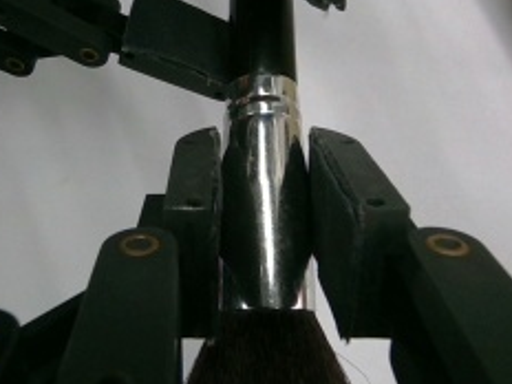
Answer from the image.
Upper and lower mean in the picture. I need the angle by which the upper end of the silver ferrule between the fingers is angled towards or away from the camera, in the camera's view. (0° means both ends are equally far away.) Away by 14°
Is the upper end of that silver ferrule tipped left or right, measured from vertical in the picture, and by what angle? Left by 1°
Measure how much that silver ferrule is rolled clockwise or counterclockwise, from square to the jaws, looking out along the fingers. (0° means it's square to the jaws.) 0°
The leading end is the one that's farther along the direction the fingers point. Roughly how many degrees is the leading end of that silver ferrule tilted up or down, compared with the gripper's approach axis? Up by 52°
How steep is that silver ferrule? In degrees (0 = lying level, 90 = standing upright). 9°
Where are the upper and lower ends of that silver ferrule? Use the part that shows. (x=261, y=76) and (x=266, y=308)
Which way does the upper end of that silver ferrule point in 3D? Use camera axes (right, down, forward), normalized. [-0.01, -0.97, 0.23]
